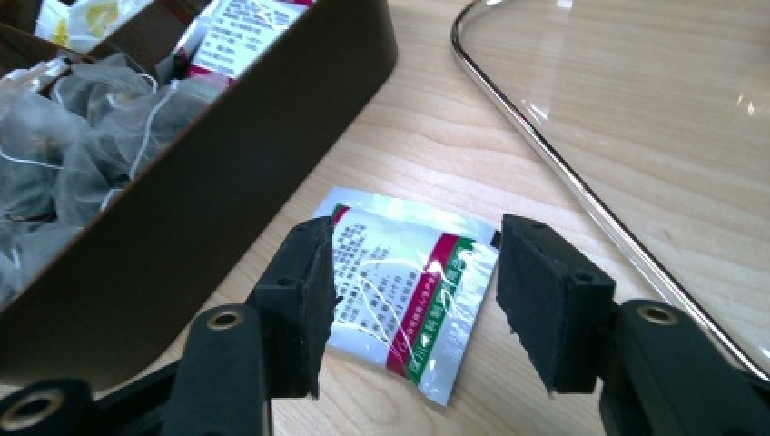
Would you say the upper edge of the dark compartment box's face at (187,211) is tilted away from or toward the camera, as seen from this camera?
toward
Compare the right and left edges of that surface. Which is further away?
right
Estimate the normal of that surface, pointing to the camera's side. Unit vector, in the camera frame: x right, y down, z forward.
x=0.81, y=0.37, z=-0.45
